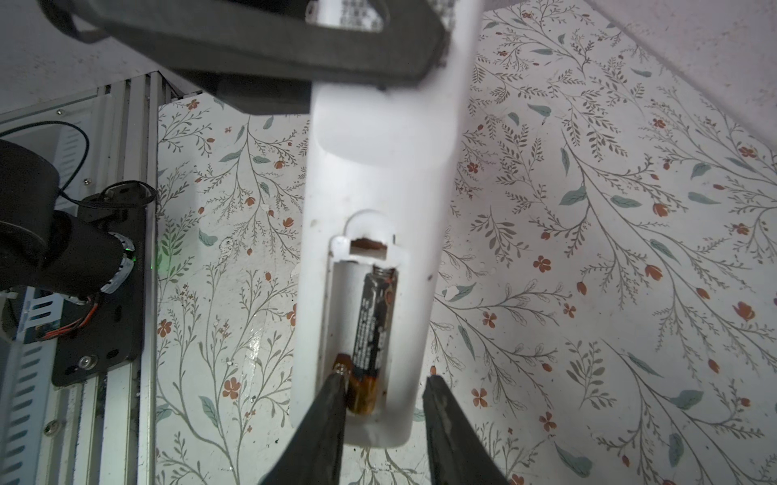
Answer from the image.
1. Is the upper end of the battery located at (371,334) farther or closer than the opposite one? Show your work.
Ends: upper (381,266); lower (359,414)
Axis, lower to upper (right, down, forward): x=0.16, y=-0.98, z=-0.07
Result: closer
